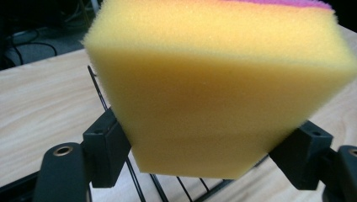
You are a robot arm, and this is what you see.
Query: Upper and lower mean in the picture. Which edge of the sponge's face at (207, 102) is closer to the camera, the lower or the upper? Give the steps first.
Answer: Normal (right, down, forward): [-0.07, 0.79, -0.60]
Result: upper
